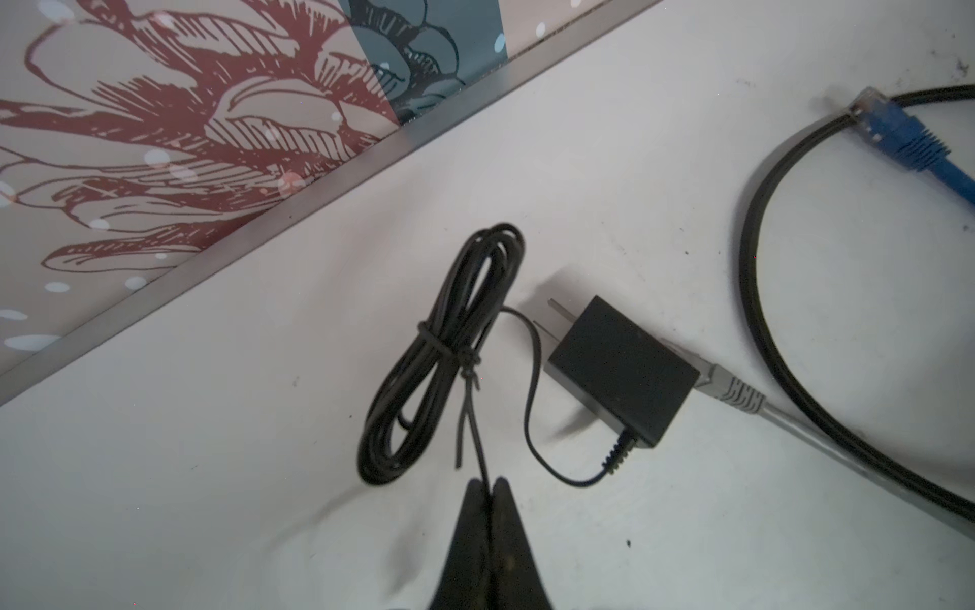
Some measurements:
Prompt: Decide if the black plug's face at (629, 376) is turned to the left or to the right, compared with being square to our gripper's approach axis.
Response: To the left.

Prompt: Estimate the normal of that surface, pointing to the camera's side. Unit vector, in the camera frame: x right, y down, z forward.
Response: [-0.14, -0.29, -0.95]

